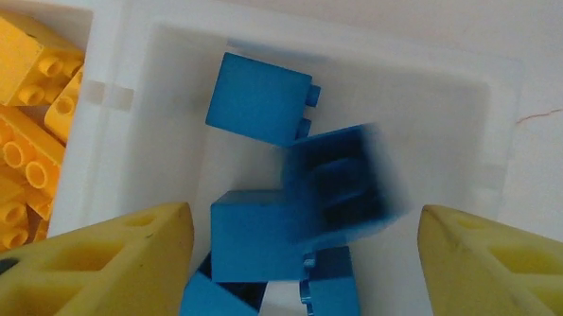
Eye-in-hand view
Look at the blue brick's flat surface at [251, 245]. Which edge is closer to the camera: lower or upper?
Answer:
The upper edge.
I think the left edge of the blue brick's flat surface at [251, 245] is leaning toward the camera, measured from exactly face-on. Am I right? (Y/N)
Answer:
N
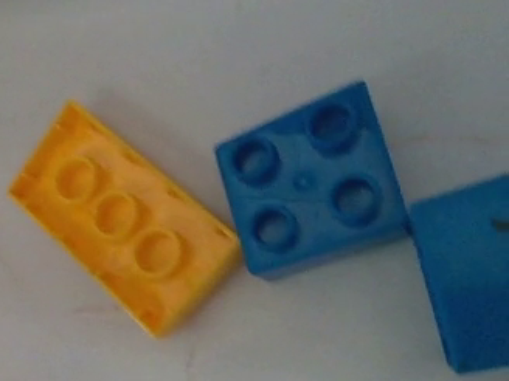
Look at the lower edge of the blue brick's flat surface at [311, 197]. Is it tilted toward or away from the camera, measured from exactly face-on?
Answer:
Toward the camera.
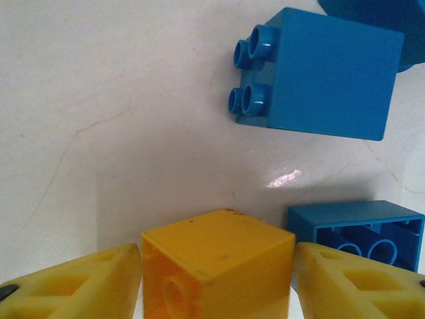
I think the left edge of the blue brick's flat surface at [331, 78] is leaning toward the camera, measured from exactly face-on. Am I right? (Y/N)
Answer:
Y
